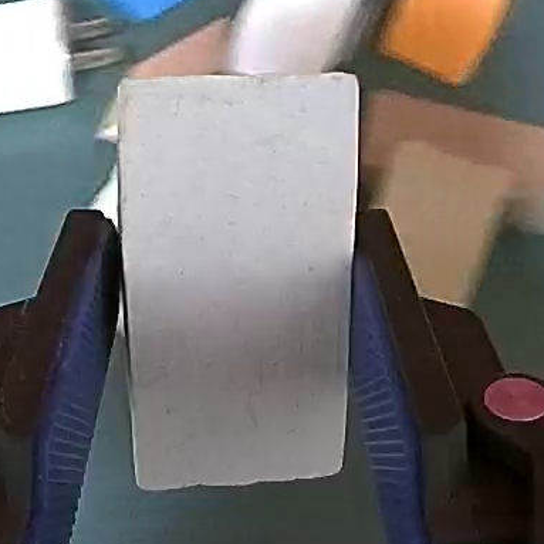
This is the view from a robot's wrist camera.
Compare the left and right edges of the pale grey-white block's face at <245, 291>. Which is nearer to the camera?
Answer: Left.
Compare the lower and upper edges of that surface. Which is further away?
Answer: Lower.
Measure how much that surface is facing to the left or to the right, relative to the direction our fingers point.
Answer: 7 degrees right.
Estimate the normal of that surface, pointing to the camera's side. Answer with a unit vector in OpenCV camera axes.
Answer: [0.16, 0.39, -0.90]
